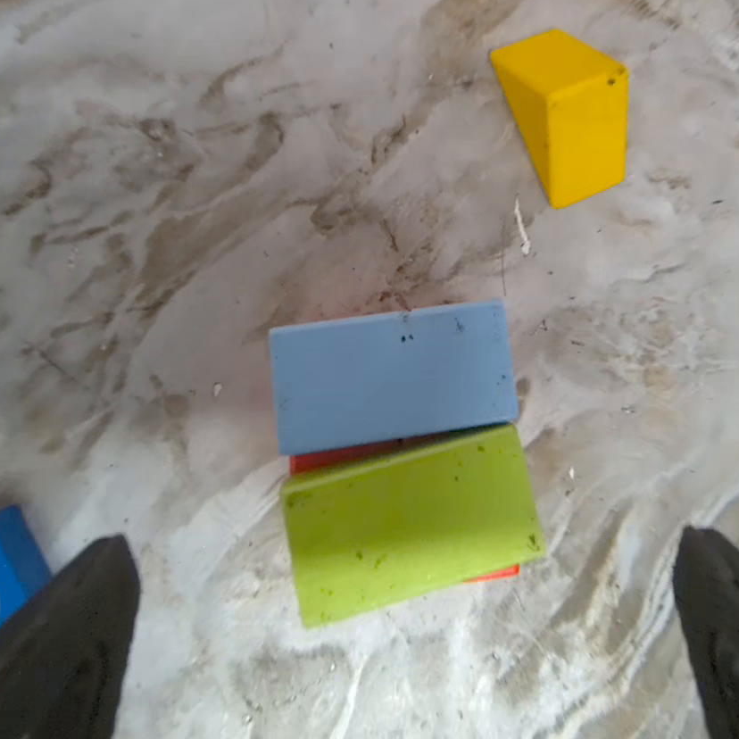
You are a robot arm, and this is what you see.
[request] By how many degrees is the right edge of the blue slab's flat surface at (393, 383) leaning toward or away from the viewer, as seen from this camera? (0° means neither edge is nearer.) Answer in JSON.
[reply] {"direction": "away", "degrees": 5}
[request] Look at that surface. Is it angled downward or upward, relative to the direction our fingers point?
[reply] Up
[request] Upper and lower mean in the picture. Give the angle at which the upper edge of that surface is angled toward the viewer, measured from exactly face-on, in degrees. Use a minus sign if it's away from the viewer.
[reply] 5
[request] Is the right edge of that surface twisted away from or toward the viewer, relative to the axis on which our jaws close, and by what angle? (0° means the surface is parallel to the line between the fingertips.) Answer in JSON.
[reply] {"direction": "away", "degrees": 6}
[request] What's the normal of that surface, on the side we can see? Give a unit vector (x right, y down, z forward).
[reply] x=0.04, y=0.06, z=-1.00
